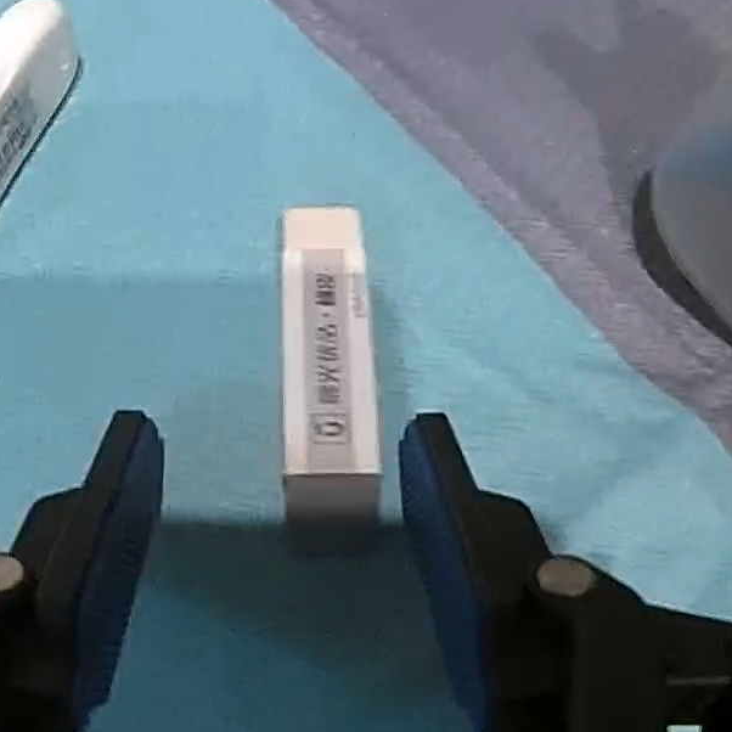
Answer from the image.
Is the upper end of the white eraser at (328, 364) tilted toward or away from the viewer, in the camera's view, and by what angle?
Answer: away by 27°
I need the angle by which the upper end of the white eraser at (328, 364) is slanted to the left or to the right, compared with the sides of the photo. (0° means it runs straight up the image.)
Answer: left by 4°
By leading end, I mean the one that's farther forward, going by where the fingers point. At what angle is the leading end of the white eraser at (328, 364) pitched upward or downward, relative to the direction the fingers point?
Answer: up by 40°
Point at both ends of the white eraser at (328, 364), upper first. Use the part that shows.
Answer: (315, 205) and (340, 523)
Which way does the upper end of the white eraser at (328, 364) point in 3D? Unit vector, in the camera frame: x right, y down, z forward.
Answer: [-0.10, -0.90, 0.43]
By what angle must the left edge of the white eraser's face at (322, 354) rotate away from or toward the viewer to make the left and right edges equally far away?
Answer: 0°
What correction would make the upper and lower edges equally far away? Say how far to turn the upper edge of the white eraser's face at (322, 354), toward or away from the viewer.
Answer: turn it toward the viewer by 27°
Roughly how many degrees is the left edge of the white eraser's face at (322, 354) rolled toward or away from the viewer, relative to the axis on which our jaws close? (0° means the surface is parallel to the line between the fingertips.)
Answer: away by 3°
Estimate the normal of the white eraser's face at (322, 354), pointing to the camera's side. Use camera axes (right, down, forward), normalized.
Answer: [0.06, -0.44, -0.90]
